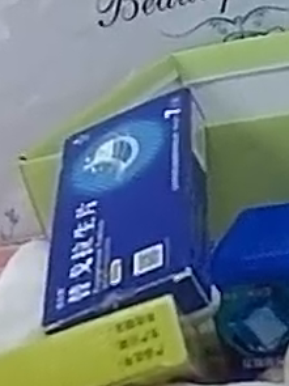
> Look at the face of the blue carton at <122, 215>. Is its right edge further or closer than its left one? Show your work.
Normal (right, down, forward): (-0.45, -0.70, -0.55)
Result: closer
